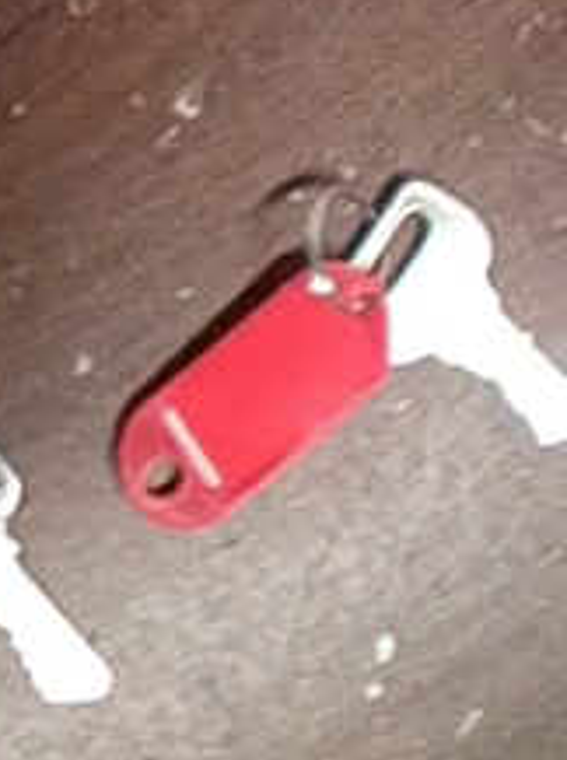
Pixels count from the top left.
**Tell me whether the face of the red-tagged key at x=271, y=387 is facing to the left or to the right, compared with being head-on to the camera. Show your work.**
Normal (right, down, forward): [0.33, 0.21, -0.92]
Result: right

